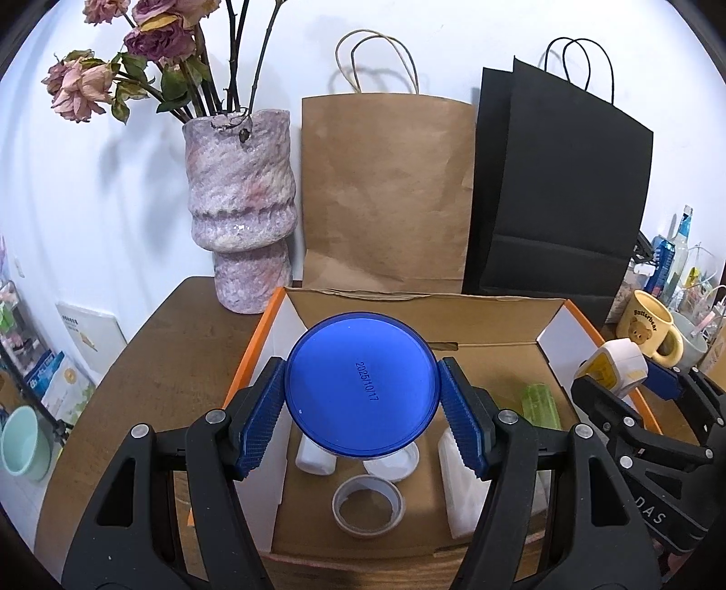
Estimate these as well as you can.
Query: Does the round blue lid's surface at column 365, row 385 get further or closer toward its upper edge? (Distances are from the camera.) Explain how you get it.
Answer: Normal (right, down, forward): x=0.04, y=-0.55, z=-0.84
Result: further
